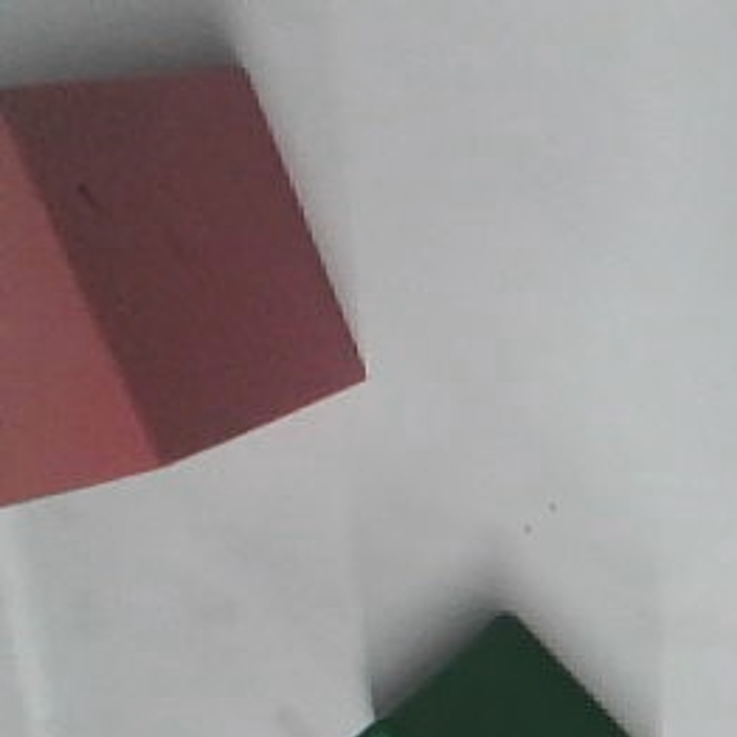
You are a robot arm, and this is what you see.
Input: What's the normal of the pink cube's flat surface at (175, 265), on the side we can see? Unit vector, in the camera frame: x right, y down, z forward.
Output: (0.78, -0.19, -0.59)
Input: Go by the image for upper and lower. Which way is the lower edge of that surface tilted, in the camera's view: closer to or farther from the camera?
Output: closer
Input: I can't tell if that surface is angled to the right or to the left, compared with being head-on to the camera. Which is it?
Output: right
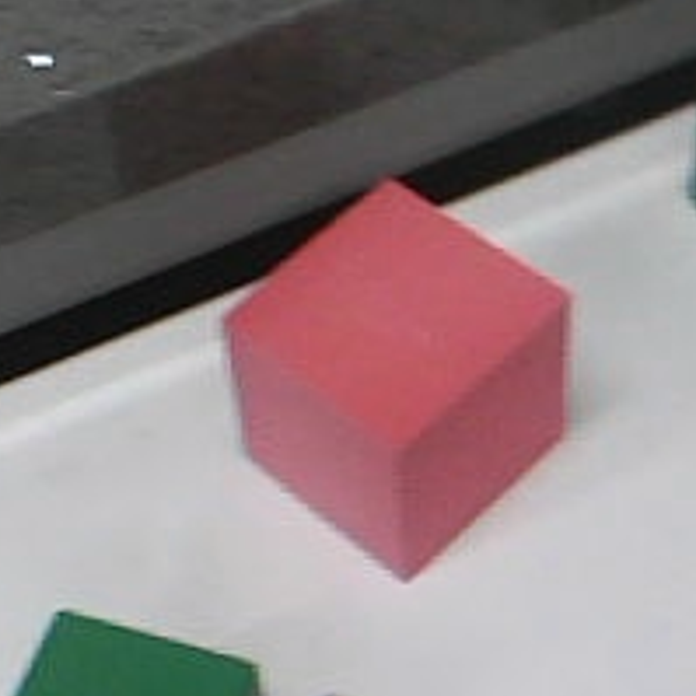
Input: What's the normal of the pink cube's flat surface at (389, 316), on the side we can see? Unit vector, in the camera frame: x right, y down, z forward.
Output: (-0.09, -0.62, -0.78)
